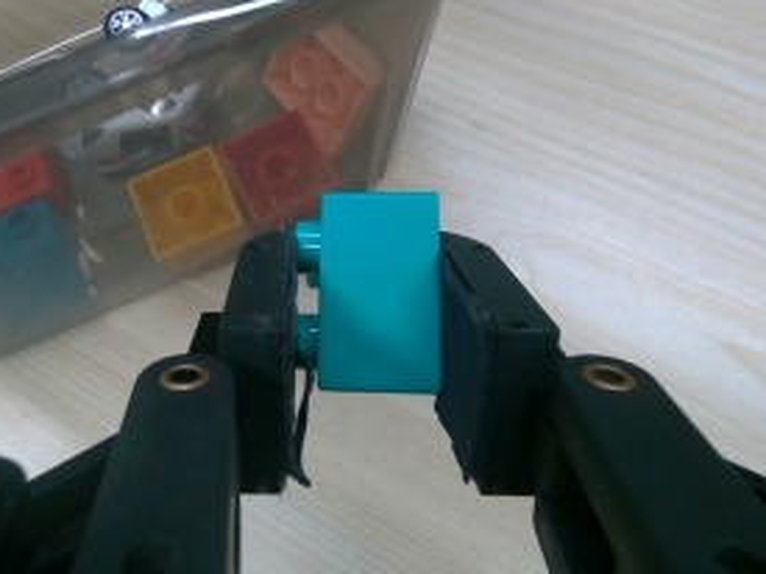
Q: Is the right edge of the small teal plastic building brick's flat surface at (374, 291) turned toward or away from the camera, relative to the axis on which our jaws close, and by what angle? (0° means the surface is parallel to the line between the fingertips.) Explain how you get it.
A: Normal (right, down, forward): x=0.08, y=-0.19, z=-0.98
Line between the fingertips: x=0.99, y=0.00, z=0.13
Result: Toward the camera by 3°.
